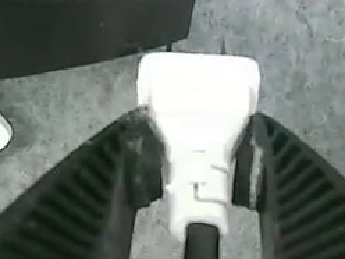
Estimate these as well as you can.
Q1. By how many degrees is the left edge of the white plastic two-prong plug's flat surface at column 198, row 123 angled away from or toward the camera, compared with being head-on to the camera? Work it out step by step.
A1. Normal (right, down, forward): x=-0.10, y=-0.03, z=-0.99
Result: 4° away from the camera

